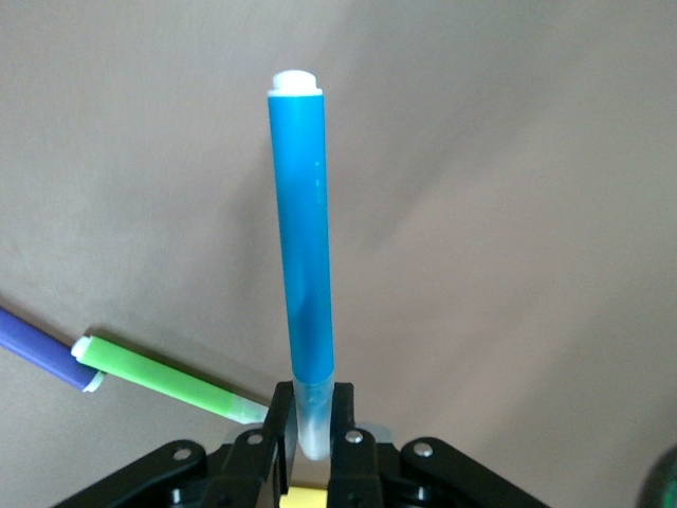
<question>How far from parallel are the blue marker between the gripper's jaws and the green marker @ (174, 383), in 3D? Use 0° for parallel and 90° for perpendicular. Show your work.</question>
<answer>Ends: lower (318, 459); upper (294, 70)
Axis, upper to lower (right, down, forward): (0.02, 0.90, 0.43)
Other ends: right (264, 419); left (74, 343)
Other axis, left to right: (0.77, 0.50, 0.40)
Result: 50°</answer>
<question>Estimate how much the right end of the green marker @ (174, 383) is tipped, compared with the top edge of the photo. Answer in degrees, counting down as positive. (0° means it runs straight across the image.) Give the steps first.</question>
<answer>Ends: right (264, 419); left (74, 343)
Result: 22</answer>
